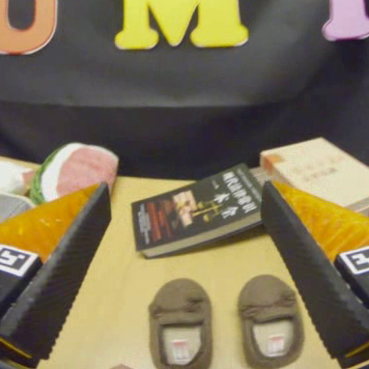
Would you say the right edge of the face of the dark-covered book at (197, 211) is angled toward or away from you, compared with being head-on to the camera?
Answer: toward me
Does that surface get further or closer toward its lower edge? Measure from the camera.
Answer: closer
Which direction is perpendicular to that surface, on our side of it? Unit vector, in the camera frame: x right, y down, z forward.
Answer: (-0.36, -0.67, -0.65)
